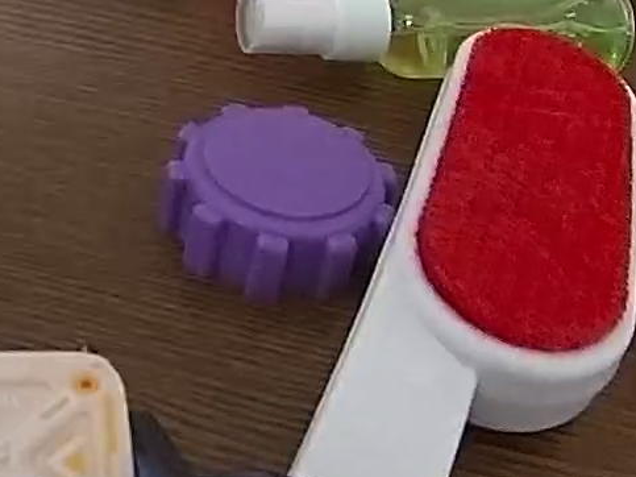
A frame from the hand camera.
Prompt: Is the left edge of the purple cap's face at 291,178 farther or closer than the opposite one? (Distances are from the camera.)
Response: Closer

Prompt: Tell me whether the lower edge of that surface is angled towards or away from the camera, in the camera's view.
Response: Towards

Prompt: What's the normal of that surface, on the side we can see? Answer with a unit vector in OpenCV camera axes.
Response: (0.20, -0.73, -0.66)

